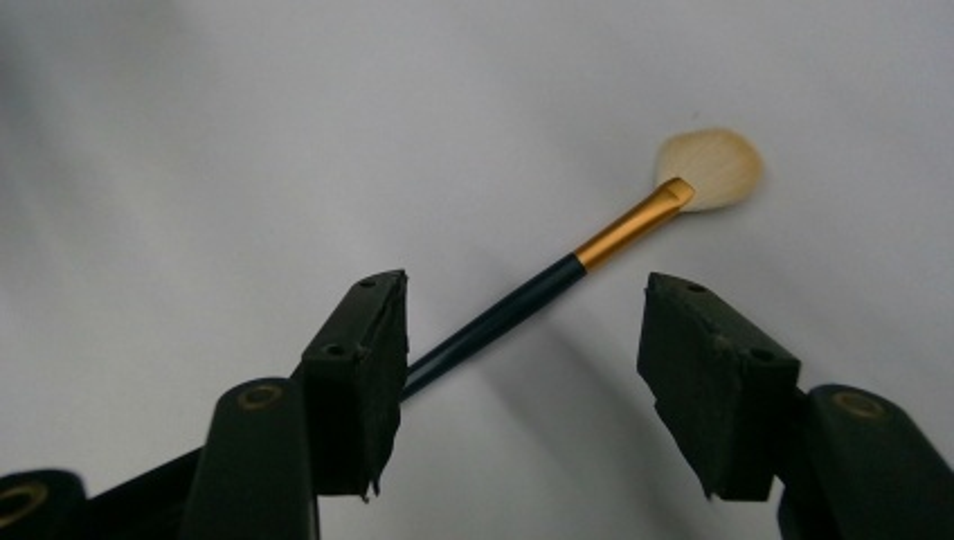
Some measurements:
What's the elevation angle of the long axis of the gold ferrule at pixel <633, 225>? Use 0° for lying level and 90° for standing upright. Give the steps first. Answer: Ends: right <690, 185>; left <580, 262>
Axis, left to right (right, down, forward): [0.82, -0.57, 0.00]
Up: [-0.16, -0.23, -0.96]
Result: 0 deg
